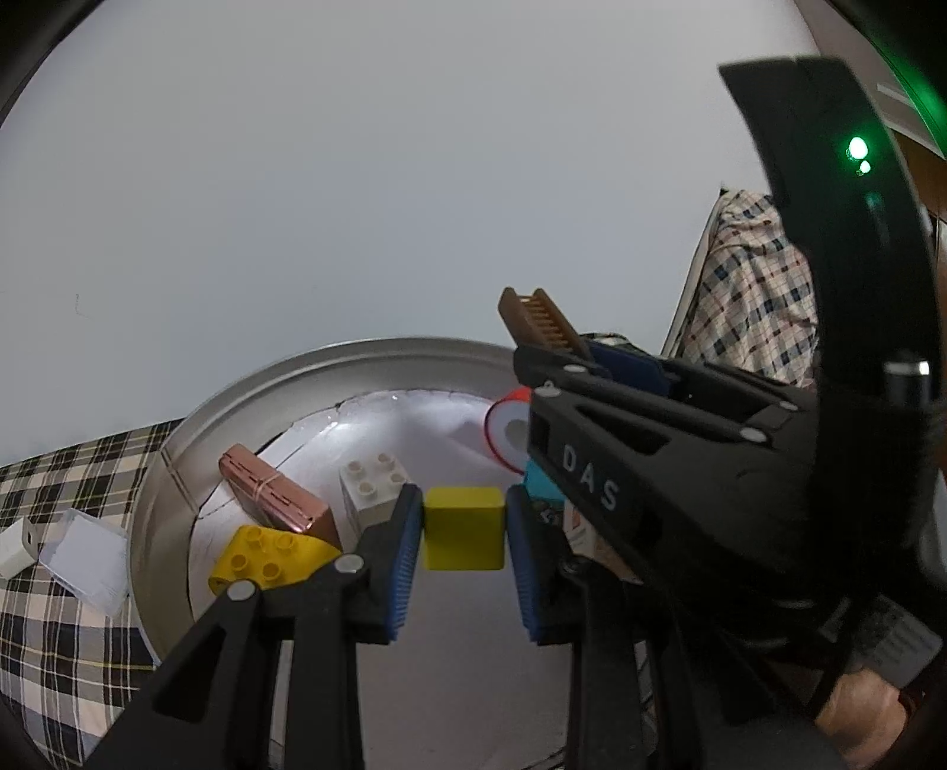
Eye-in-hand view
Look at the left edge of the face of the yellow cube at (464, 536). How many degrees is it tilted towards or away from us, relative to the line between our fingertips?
Away from us by 3 deg.
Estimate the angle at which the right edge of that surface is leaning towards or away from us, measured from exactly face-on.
Towards us by 2 deg.
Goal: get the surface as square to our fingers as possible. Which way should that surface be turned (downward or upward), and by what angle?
Turn it downward by 9 deg.
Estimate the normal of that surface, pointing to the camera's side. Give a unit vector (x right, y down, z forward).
x=0.00, y=0.06, z=-1.00
